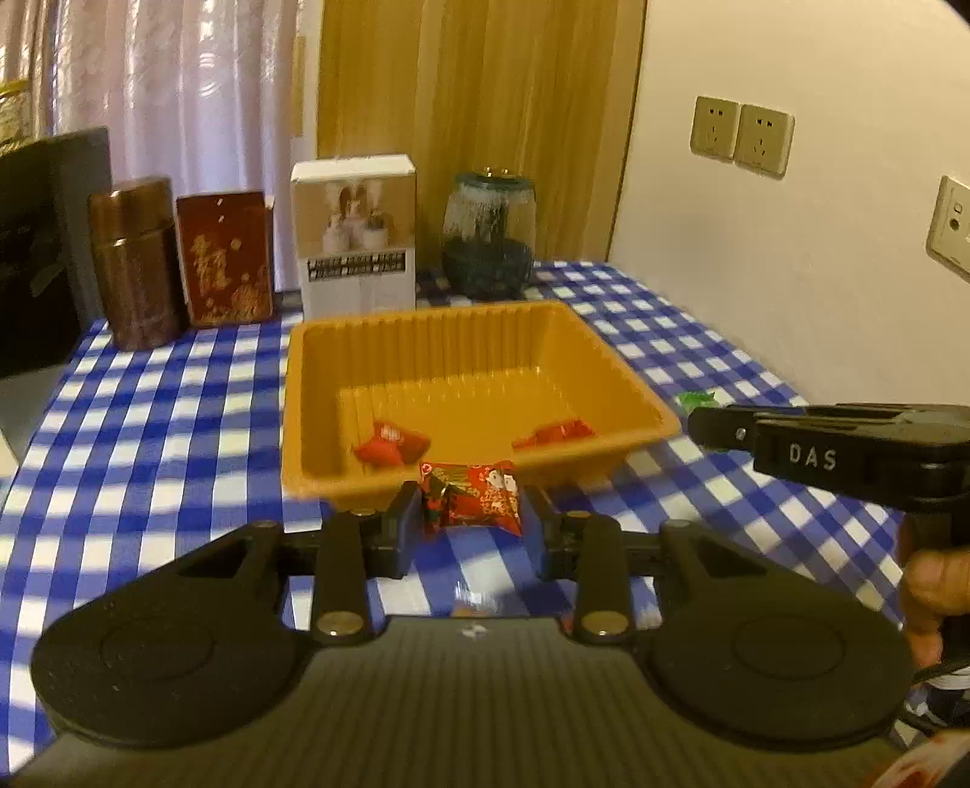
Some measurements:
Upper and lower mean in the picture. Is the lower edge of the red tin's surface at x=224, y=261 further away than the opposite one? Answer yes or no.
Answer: yes
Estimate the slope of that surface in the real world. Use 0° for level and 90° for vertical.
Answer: 90°
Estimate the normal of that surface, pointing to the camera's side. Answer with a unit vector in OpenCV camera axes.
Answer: [0.36, 0.58, -0.73]
